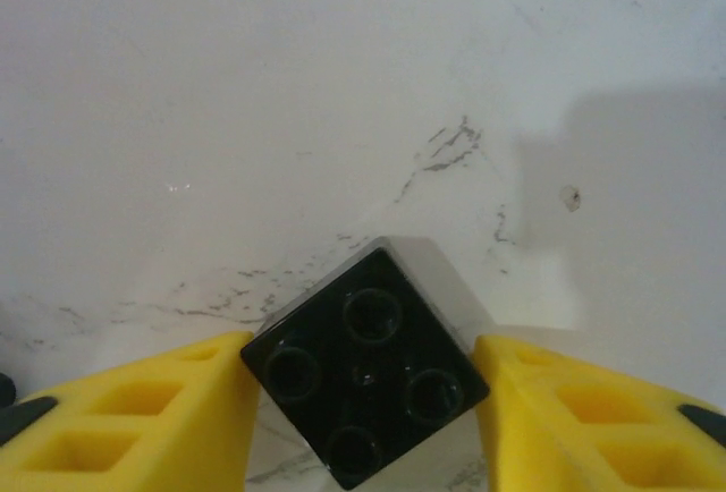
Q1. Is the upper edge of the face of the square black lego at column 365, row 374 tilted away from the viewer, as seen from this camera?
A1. No

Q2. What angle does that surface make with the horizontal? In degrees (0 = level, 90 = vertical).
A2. 3°

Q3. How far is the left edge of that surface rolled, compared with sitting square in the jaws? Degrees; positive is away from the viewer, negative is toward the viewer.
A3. -1

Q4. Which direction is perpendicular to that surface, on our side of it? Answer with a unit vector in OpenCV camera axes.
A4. [0.00, 0.09, -1.00]

